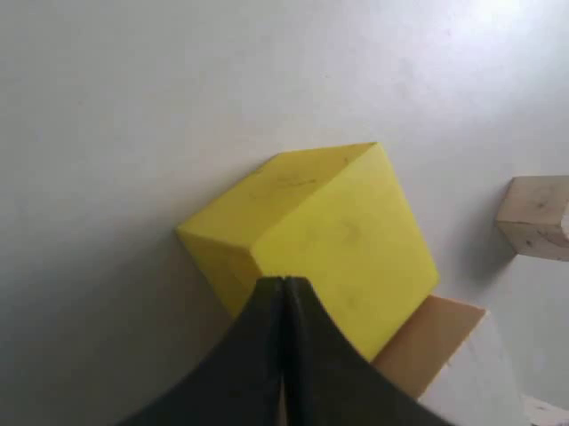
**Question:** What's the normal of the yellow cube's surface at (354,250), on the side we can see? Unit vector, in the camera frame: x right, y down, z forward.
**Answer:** [0.55, -0.01, -0.84]

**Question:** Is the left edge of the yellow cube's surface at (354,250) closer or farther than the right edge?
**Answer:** Closer.

